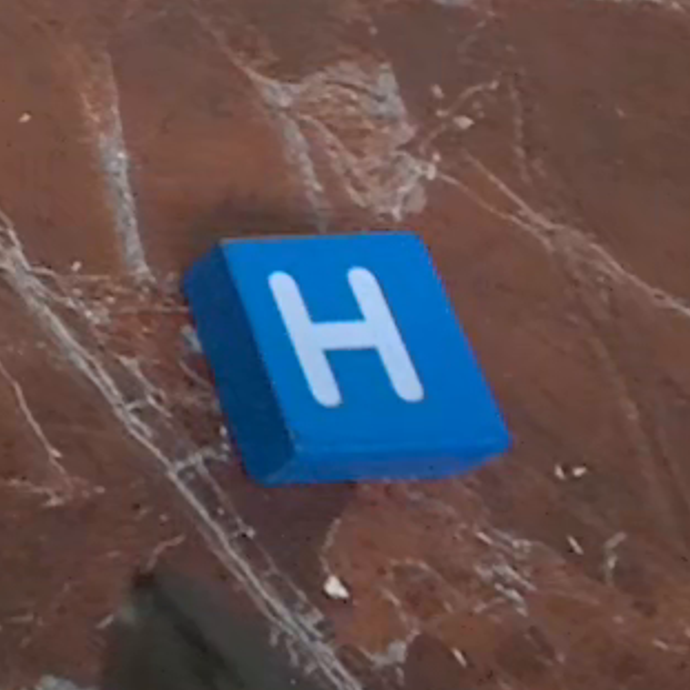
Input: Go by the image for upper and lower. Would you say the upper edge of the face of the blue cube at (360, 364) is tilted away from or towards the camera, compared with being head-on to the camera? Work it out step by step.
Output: Normal (right, down, forward): (0.45, -0.34, -0.83)
Result: Away.
